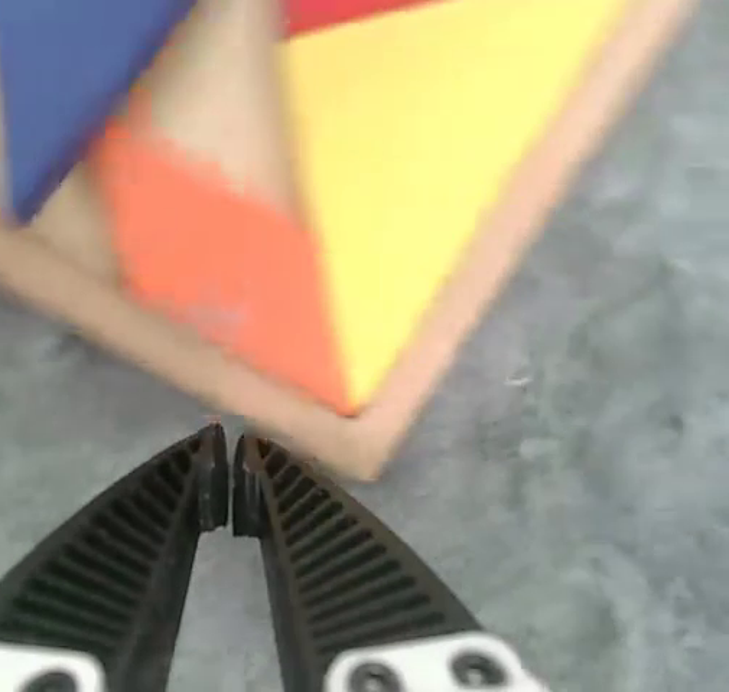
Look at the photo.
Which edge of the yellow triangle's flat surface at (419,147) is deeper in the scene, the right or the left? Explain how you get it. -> Normal (right, down, forward): [0.17, 0.19, -0.97]
Result: The right edge
